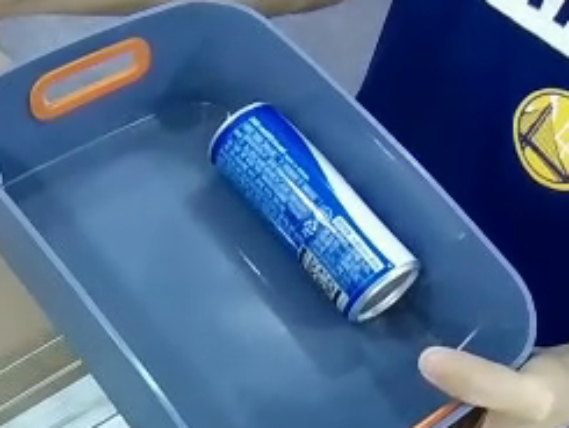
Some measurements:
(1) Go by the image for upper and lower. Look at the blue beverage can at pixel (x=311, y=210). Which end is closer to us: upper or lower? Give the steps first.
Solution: Ends: upper (x=226, y=119); lower (x=392, y=305)
Axis, lower to upper (right, down, forward): x=-0.61, y=-0.70, z=0.36
Result: The lower end.
